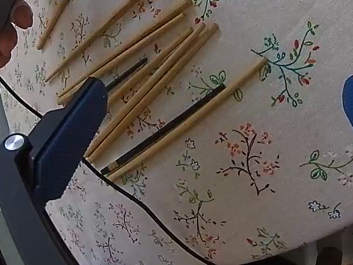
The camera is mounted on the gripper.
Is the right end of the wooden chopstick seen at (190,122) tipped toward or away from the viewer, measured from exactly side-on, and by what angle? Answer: 45 degrees toward
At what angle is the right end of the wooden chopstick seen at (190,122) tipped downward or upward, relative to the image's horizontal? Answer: 37 degrees up
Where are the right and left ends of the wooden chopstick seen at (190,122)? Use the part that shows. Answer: (267,59) and (110,179)
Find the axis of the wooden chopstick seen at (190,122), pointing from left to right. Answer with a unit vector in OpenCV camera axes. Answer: x=0.57, y=-0.45, z=-0.68
